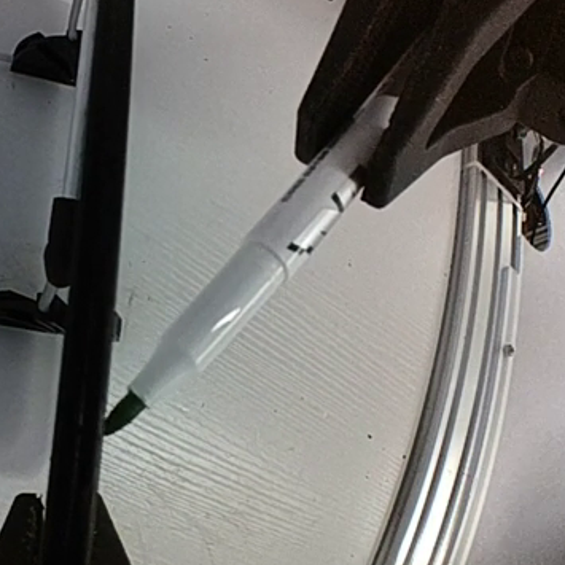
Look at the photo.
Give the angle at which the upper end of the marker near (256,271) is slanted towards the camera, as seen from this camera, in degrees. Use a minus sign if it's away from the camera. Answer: -29
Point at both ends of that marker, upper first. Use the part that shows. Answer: (393,96) and (106,434)
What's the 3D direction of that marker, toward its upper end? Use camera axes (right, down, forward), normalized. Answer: x=0.58, y=-0.69, z=0.43
